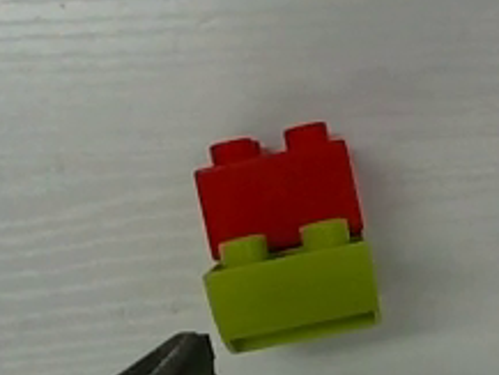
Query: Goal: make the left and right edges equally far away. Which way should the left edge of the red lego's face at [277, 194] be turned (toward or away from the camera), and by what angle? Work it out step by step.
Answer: Normal (right, down, forward): (-0.11, -0.07, -0.99)
Result: Turn it toward the camera by 4 degrees
